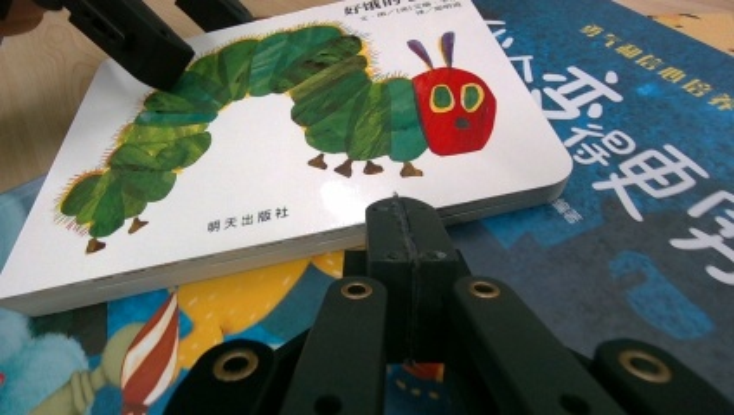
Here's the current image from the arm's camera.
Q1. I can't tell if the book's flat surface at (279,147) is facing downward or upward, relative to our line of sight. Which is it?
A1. up

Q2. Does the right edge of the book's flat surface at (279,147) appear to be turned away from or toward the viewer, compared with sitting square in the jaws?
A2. toward

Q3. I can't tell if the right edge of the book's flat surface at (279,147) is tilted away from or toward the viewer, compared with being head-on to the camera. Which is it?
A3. toward

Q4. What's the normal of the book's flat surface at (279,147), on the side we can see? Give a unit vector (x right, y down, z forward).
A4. (-0.17, -0.54, -0.82)

